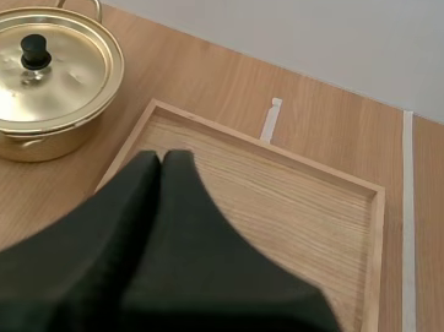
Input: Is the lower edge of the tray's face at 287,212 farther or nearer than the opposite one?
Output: Nearer.
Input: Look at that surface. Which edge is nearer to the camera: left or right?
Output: Left.
